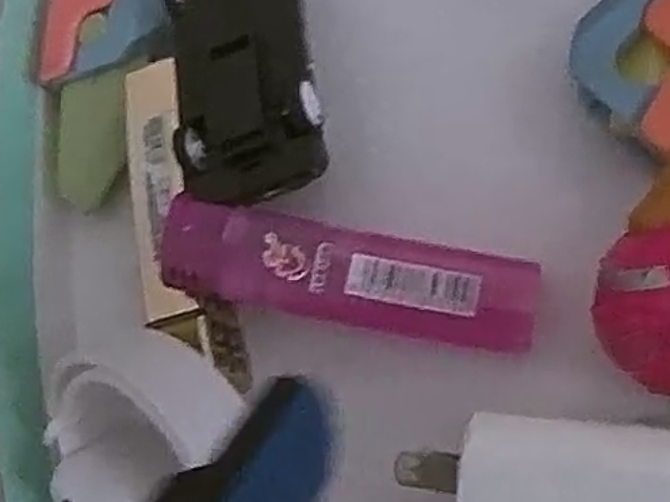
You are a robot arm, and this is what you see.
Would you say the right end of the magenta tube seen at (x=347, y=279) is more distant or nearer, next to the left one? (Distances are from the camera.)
Nearer

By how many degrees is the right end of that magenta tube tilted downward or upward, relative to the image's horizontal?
Down by 12 degrees

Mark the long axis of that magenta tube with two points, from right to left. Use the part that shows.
(x=539, y=314) and (x=158, y=237)

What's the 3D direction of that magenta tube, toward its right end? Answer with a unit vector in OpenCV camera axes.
x=0.97, y=0.18, z=-0.18

